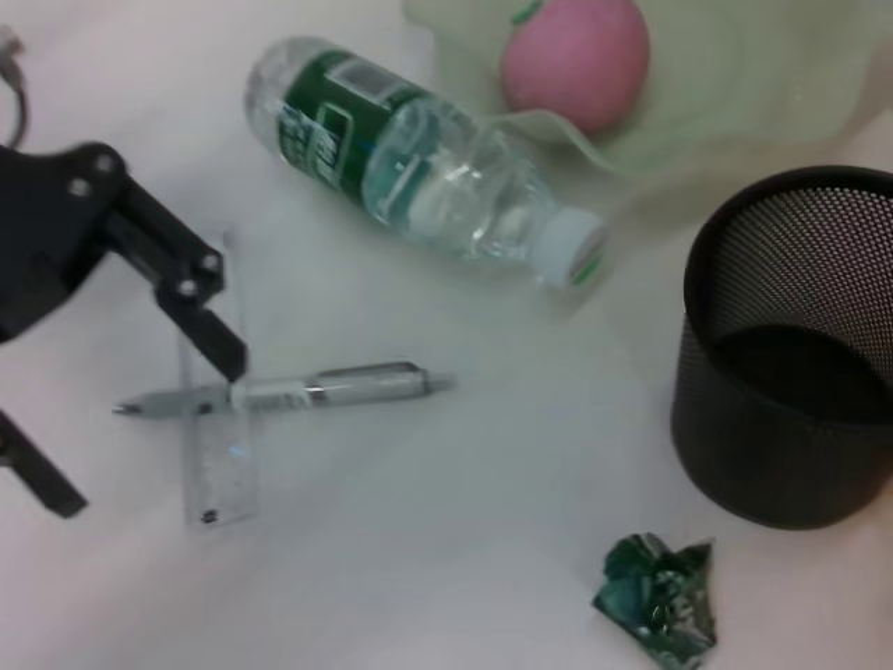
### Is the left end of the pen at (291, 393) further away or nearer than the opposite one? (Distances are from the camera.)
further away

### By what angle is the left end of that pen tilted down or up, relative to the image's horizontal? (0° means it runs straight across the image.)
5° down

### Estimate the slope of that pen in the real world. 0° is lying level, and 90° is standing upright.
0°

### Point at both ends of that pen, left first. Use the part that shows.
(113, 410) and (454, 377)

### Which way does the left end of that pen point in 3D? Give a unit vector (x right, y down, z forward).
(-0.98, 0.10, 0.16)

